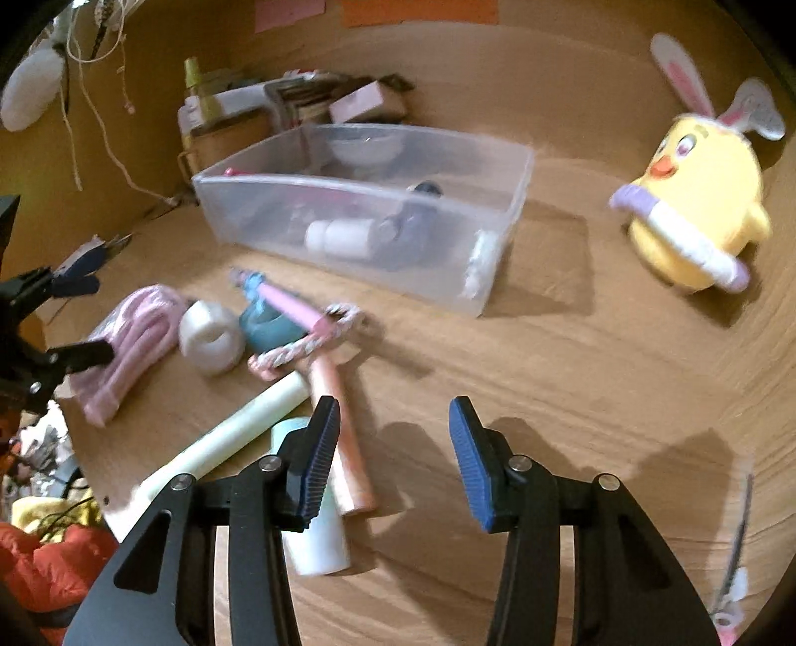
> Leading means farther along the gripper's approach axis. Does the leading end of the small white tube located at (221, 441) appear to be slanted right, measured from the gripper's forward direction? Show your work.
Ends: right (307, 384); left (138, 496)
Axis, left to right (right, down, forward): (0.73, -0.48, 0.48)
Fingers: (-0.02, -0.23, 0.97)
Result: Yes
